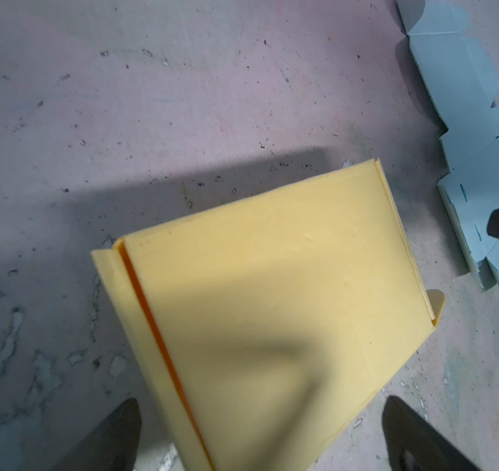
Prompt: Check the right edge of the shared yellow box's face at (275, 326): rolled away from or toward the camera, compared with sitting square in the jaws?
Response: Away

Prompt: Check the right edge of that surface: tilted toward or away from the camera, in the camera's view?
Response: Away

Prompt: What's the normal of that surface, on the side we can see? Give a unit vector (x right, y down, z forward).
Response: [0.48, -0.24, -0.85]

